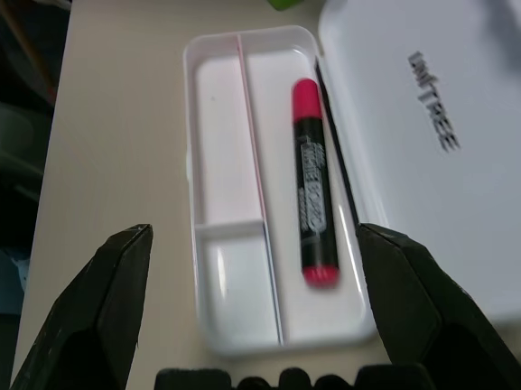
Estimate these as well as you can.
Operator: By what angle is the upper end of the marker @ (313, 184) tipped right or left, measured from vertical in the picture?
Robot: 4 degrees left
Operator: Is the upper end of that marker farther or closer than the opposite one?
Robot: farther
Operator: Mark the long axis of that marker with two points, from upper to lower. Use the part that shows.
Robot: (305, 78) and (321, 286)
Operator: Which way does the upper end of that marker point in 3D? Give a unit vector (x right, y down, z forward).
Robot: [-0.01, -0.90, 0.45]
